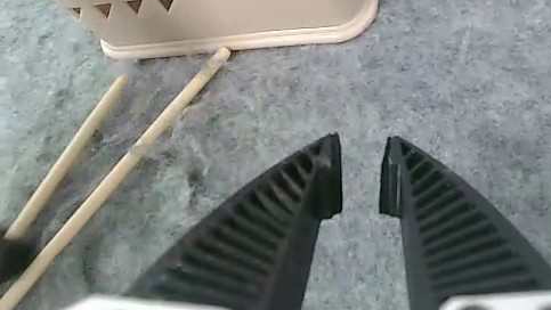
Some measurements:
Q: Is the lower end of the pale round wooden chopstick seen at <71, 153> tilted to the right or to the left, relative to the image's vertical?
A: left
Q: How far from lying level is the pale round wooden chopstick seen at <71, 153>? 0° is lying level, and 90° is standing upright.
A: 0°
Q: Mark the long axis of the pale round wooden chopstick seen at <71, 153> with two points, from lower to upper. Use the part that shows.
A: <11, 240> and <125, 76>
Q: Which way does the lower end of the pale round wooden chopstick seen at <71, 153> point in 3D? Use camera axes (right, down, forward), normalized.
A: (-0.42, 0.88, -0.23)
